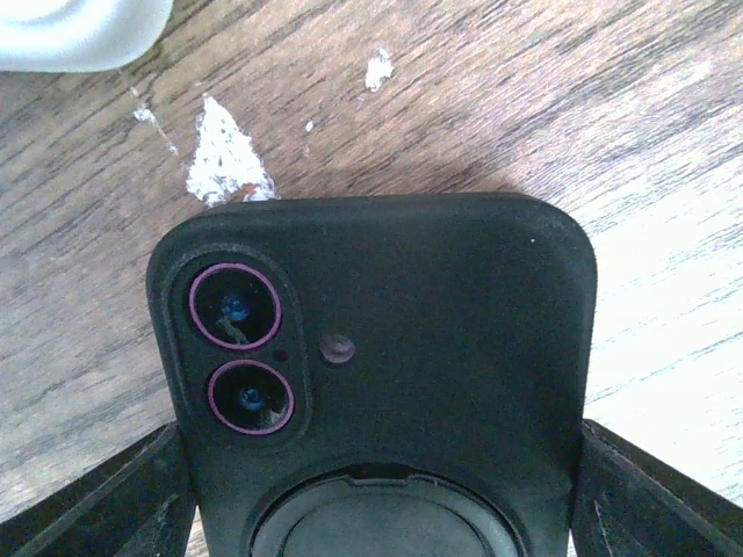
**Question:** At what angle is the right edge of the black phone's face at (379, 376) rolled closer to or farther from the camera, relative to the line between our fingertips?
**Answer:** 2° closer

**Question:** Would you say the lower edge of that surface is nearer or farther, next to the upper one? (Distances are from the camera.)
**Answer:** farther

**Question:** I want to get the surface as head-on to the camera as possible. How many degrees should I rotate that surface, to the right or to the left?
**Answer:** turn it 2° right

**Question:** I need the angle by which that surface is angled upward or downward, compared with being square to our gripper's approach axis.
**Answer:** 7° up

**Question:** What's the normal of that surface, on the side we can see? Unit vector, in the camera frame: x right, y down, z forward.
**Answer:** (-0.04, 0.31, -0.95)

